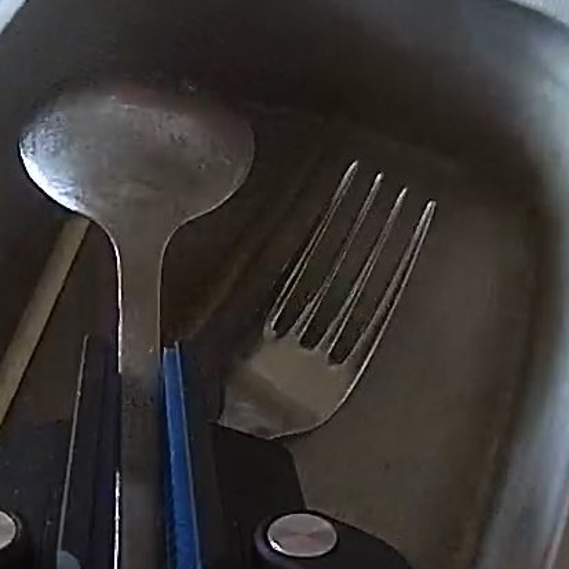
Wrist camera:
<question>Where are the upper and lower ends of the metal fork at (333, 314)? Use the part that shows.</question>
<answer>(395, 180) and (266, 446)</answer>
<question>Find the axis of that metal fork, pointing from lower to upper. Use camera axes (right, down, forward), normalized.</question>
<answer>x=0.41, y=-0.79, z=0.45</answer>
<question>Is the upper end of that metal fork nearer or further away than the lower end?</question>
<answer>Further away.</answer>
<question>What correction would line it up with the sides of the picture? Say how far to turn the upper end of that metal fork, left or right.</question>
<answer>Turn it left by 26 degrees.</answer>
